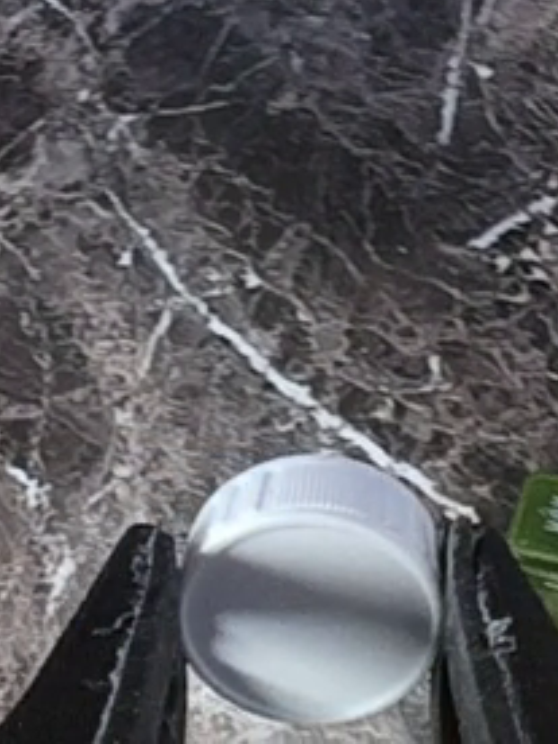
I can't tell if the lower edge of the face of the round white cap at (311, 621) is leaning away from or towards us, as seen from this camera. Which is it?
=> Away
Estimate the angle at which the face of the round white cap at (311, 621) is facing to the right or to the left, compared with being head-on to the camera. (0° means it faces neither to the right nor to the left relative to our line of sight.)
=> 2° left
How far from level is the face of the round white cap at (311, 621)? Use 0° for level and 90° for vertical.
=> 47°
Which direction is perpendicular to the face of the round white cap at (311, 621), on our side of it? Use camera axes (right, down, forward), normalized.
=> x=-0.06, y=0.34, z=-0.94
